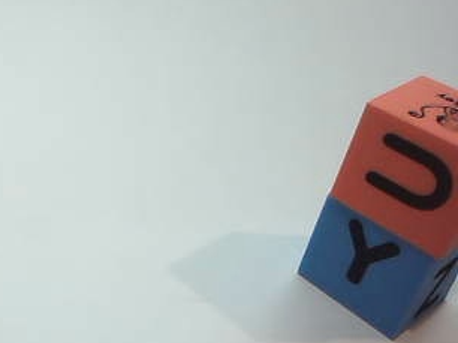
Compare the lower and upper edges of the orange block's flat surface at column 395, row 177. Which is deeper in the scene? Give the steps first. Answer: Normal (right, down, forward): (-0.62, 0.30, -0.73)
Result: lower
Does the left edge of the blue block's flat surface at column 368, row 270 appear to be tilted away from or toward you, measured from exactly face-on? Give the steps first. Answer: Normal (right, down, forward): (-0.61, 0.31, -0.73)
Result: away
